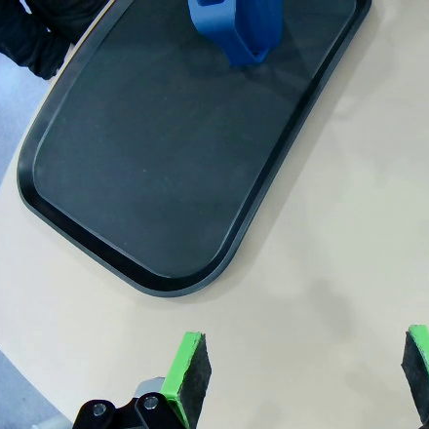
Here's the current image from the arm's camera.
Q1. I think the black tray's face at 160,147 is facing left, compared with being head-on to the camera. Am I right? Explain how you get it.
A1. Normal (right, down, forward): (-0.32, -0.18, -0.93)
Result: yes

